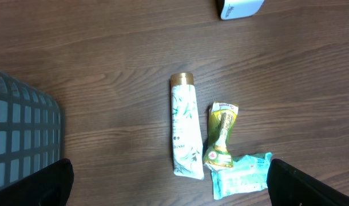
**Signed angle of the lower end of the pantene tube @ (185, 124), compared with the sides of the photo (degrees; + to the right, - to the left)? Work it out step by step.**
Ends: lower (189, 180); upper (181, 72)
Result: 4

